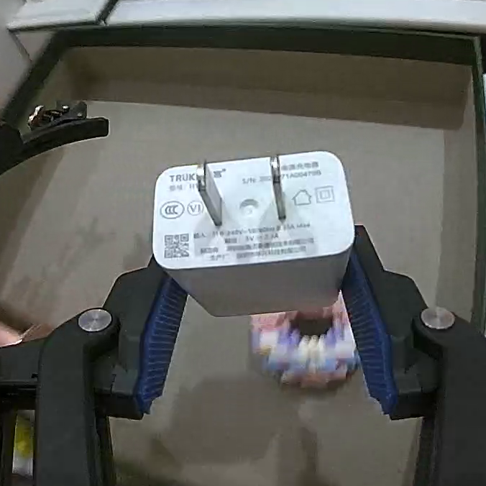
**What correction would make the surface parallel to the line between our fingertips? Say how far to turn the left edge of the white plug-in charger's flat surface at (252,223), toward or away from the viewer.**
turn it toward the viewer by 6 degrees

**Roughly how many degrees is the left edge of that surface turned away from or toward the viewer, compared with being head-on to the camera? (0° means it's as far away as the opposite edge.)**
away by 7 degrees

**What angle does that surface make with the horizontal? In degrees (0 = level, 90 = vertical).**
7 degrees

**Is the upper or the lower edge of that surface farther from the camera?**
upper

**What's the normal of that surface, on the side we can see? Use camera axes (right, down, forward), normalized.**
(-0.14, -0.27, -0.95)

